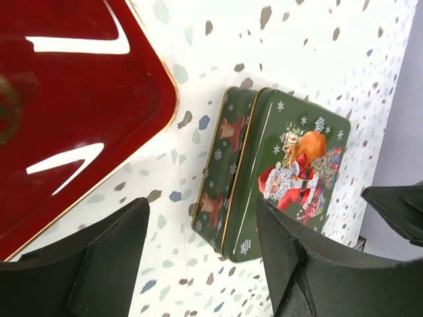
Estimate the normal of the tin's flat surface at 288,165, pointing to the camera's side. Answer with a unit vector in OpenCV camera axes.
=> (0.59, 0.24, -0.78)
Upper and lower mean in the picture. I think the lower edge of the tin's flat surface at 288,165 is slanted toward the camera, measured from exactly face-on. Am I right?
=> no
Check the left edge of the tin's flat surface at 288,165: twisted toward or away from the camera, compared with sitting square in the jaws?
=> toward the camera
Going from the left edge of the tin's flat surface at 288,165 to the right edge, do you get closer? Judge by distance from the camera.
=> no
